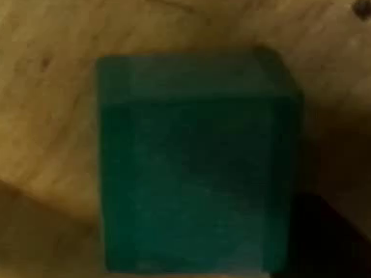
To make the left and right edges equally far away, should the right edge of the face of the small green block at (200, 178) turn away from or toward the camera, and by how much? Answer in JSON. {"turn": "toward", "degrees": 6}
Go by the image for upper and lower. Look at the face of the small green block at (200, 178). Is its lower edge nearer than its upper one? no
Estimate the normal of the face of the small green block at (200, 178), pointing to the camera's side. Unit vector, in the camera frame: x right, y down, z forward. (0.07, 0.33, -0.94)
